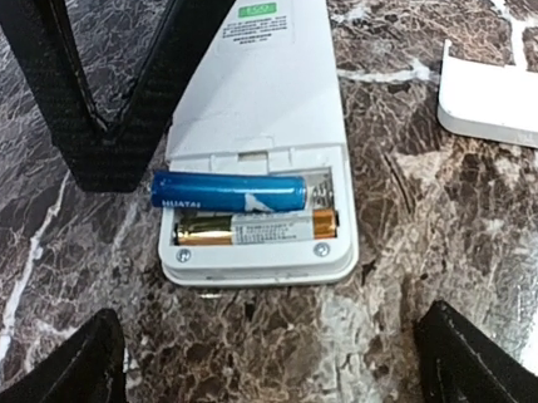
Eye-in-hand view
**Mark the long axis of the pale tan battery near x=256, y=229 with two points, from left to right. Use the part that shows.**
x=174, y=233 and x=337, y=222

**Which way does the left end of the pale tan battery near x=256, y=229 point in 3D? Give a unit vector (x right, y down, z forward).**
x=-0.98, y=0.08, z=0.16

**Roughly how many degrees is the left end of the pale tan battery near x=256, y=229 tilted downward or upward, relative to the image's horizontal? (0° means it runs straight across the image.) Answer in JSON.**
{"direction": "down", "degrees": 4}

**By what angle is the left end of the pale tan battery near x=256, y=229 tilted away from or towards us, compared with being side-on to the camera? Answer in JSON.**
{"direction": "away", "degrees": 12}

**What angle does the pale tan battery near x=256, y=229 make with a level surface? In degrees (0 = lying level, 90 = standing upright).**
1°

